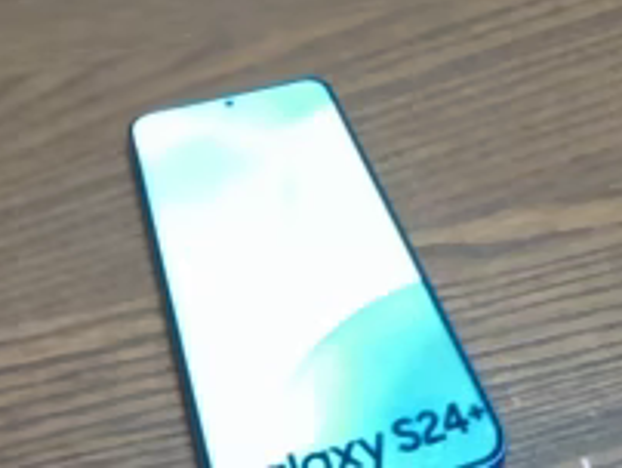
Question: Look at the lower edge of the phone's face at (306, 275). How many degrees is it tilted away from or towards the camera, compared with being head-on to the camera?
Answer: 39 degrees towards the camera

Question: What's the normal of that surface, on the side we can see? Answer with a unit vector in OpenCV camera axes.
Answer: x=-0.03, y=-0.66, z=-0.75

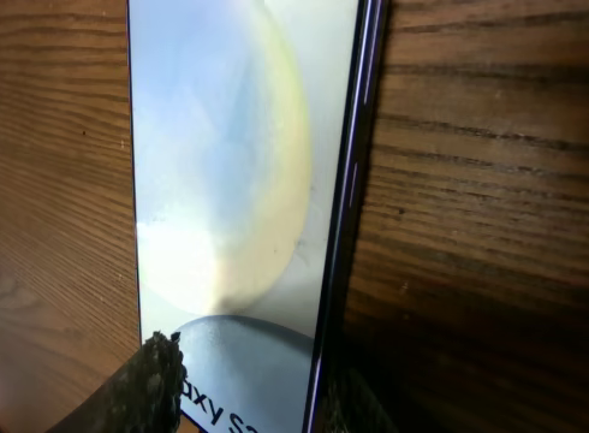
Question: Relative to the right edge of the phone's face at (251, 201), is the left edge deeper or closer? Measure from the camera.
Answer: deeper

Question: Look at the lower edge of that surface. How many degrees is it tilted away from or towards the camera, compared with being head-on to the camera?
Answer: 13 degrees away from the camera

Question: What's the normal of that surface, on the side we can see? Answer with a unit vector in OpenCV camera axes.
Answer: x=-0.55, y=0.20, z=-0.81

